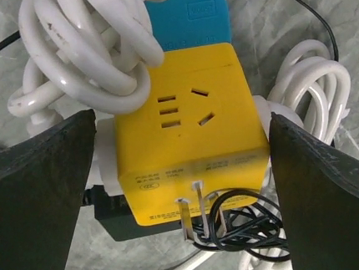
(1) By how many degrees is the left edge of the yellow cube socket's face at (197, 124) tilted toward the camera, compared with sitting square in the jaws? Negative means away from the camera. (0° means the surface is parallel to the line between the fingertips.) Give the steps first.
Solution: Normal (right, down, forward): [-0.08, -0.40, -0.91]
Line between the fingertips: [1.00, 0.01, -0.05]
Result: -2
